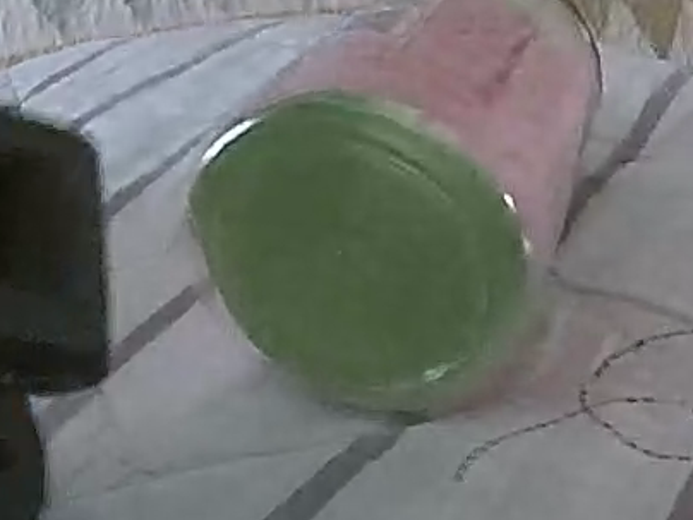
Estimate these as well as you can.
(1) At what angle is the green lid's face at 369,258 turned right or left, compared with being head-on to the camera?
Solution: 16 degrees left
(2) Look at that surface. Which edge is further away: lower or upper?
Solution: the lower edge
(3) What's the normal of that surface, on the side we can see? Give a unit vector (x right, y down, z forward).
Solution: [-0.26, 0.42, -0.87]
